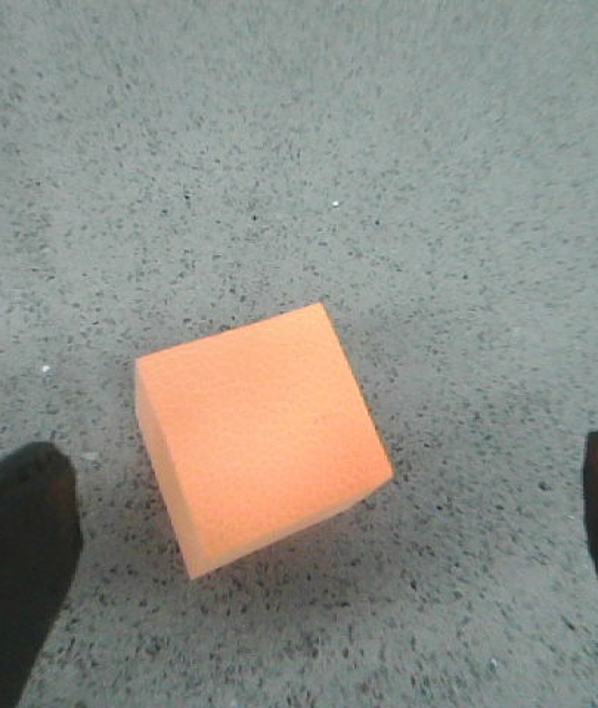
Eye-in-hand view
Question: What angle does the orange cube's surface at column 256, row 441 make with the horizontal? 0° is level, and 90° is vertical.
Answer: 1°

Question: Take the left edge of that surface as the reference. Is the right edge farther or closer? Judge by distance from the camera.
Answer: farther

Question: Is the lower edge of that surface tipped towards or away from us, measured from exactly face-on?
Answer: towards

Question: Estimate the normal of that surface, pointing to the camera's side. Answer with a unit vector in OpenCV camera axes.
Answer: [0.19, -0.36, -0.91]

